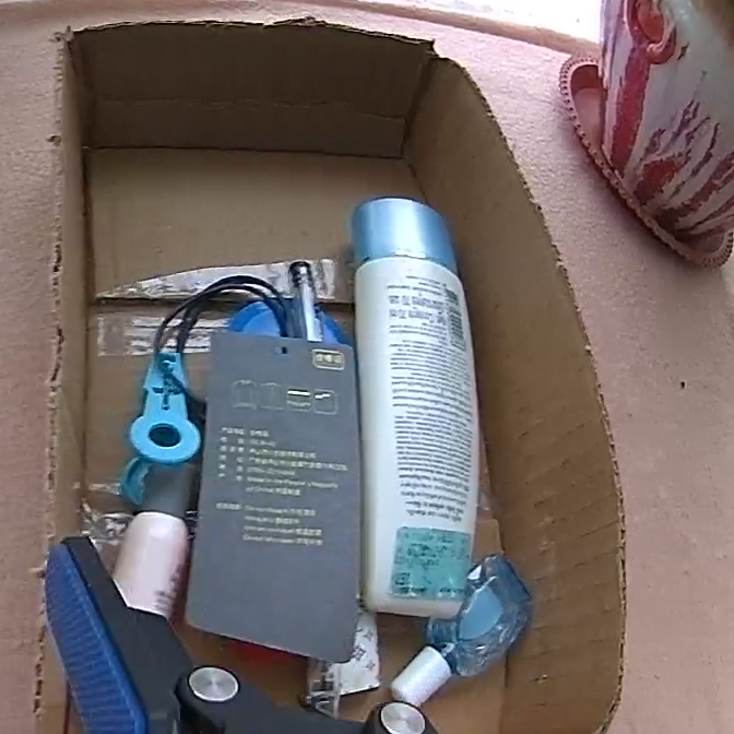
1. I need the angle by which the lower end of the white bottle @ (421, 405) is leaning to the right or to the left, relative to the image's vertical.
3° right
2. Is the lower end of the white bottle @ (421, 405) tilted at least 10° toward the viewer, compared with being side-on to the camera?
yes
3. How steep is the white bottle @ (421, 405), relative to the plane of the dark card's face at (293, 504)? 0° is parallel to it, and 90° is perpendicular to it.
5°
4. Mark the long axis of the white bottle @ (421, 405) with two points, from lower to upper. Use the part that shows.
(414, 617) and (395, 195)
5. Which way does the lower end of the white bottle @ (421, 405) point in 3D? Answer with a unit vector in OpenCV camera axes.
[0.04, 0.89, -0.45]
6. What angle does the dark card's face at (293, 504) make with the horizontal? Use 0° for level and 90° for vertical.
5°
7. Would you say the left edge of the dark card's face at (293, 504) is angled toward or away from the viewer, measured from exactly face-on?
toward
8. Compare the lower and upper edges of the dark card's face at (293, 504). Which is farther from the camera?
upper
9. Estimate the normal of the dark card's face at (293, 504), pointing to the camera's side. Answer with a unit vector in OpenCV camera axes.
[0.30, -0.52, -0.80]
